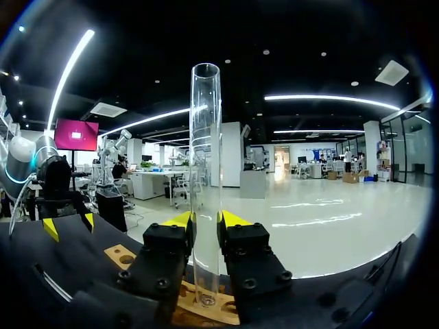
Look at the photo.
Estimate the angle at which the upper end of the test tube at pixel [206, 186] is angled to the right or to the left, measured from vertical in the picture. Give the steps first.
Ends: upper [206, 63]; lower [208, 306]
Result: left by 1°
